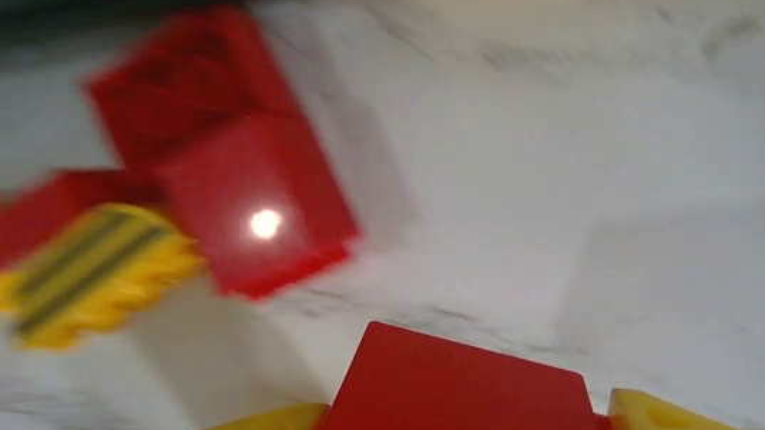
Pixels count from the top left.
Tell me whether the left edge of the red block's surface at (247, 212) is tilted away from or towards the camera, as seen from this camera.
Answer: Away from the camera.
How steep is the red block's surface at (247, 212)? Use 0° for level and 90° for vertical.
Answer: 1 degree.
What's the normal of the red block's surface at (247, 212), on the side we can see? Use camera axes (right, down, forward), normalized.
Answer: x=-0.30, y=0.11, z=-0.95
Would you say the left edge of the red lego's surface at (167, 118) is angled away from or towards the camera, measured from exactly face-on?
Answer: Away from the camera.
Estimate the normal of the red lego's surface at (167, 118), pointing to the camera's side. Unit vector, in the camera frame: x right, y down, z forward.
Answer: x=-0.35, y=0.10, z=-0.93
